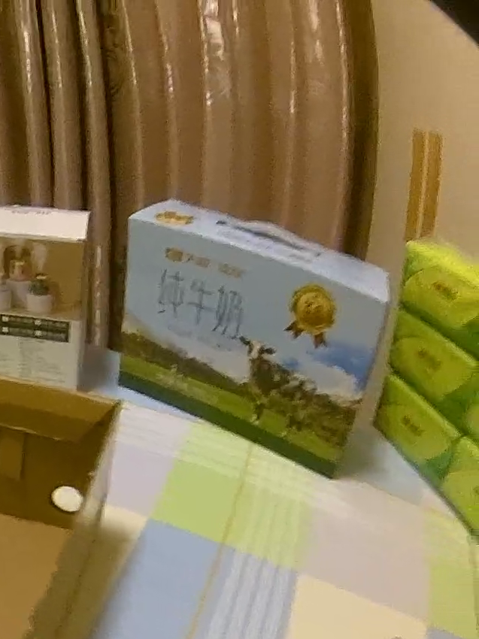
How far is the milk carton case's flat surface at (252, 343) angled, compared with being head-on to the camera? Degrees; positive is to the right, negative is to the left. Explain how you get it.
Normal (right, down, forward): (-0.24, 0.27, -0.93)
Result: -14
